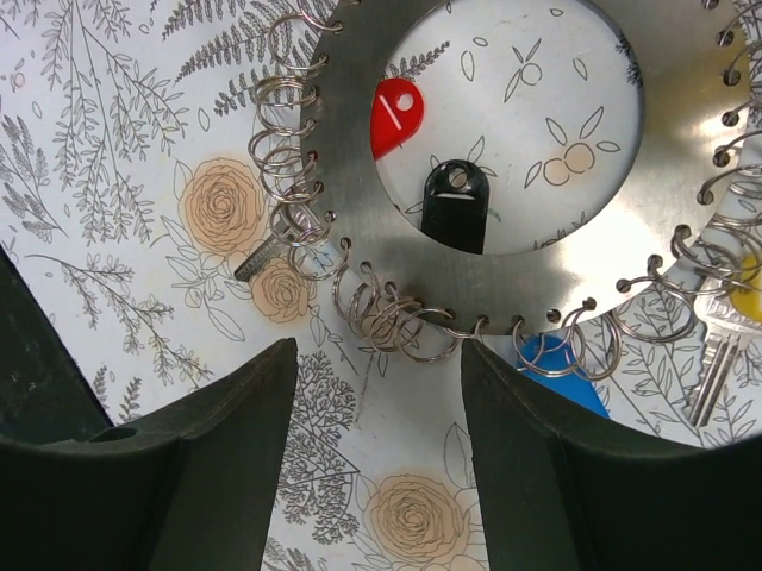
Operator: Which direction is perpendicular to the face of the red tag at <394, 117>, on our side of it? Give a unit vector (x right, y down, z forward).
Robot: [-0.25, 0.06, -0.97]
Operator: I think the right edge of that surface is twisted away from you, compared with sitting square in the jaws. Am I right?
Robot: no
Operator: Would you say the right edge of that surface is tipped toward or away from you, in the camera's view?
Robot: toward me
